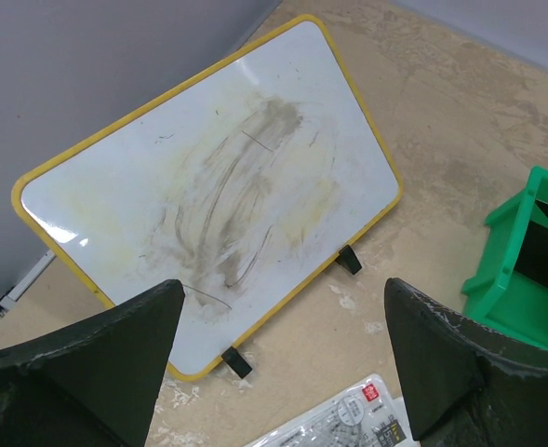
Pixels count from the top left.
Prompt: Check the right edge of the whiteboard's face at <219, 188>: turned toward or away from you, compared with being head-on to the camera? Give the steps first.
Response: Normal (right, down, forward): x=0.38, y=0.09, z=-0.92
Result: away from me

